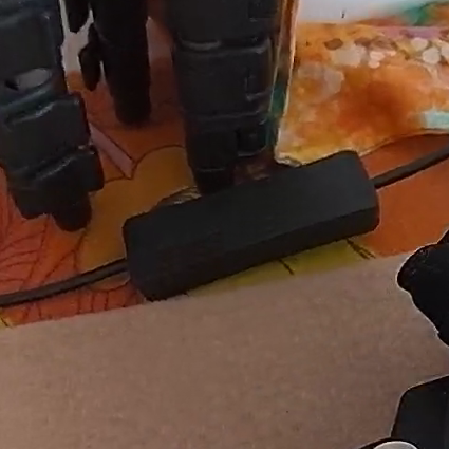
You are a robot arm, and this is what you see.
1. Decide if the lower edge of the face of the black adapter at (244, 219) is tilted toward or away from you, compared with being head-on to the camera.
Toward me.
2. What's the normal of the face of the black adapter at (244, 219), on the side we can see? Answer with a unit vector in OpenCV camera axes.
x=-0.20, y=-0.48, z=-0.86
